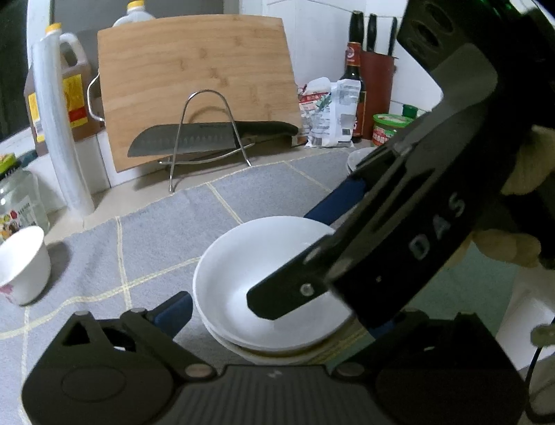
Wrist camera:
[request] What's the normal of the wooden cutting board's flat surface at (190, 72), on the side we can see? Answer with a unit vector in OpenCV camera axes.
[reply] [0.53, 0.17, -0.83]
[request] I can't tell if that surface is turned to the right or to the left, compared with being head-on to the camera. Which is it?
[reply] Right
